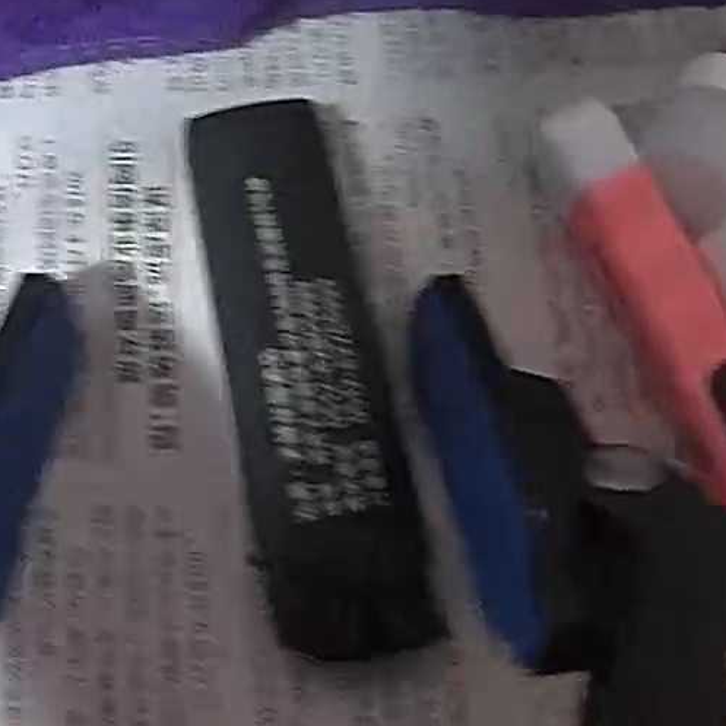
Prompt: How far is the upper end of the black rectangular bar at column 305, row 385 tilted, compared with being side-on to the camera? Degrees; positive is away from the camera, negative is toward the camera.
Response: 12

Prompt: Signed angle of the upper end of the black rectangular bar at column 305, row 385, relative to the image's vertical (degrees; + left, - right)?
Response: 13

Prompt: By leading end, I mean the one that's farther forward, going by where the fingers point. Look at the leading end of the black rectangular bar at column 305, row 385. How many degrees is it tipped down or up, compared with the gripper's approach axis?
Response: Up by 42°

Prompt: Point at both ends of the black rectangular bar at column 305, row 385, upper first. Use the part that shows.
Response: column 242, row 104 and column 367, row 663

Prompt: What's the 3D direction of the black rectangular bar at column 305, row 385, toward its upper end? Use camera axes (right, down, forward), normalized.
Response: x=-0.24, y=-0.95, z=0.20

